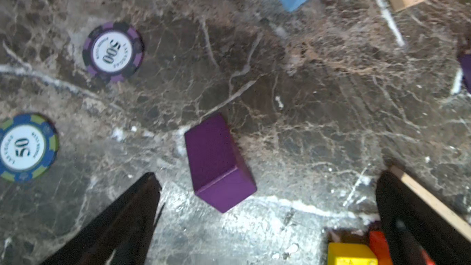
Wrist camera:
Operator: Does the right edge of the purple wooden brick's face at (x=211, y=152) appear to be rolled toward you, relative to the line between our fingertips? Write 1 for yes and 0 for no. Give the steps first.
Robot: Normal (right, down, forward): [-0.37, -0.48, -0.80]
Line between the fingertips: [0.99, 0.02, -0.13]
Result: 1
